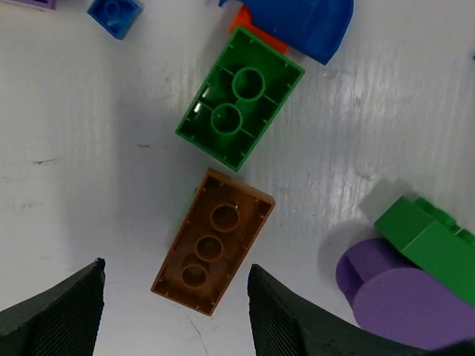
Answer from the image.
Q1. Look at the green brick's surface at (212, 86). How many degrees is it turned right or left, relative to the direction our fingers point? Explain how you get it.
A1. Normal (right, down, forward): (0.03, 0.26, -0.96)
Fingers: (-0.07, -0.68, 0.73)
Result: left by 5°

